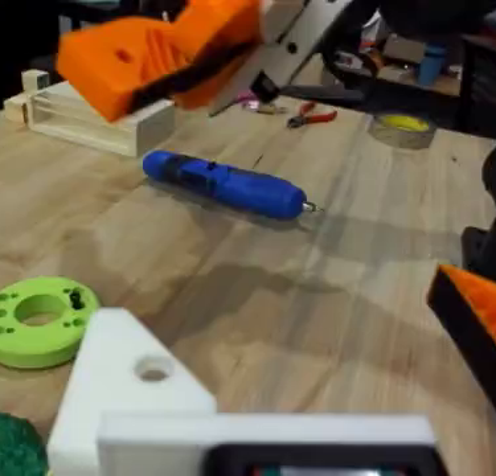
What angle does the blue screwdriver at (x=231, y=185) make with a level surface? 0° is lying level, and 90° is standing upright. 1°
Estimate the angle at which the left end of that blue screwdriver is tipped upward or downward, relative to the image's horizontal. 17° upward
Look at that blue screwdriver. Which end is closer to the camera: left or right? The right end
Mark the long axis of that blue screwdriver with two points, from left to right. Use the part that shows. (x=143, y=158) and (x=319, y=212)
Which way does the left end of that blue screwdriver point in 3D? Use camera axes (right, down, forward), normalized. [-0.90, -0.31, 0.29]
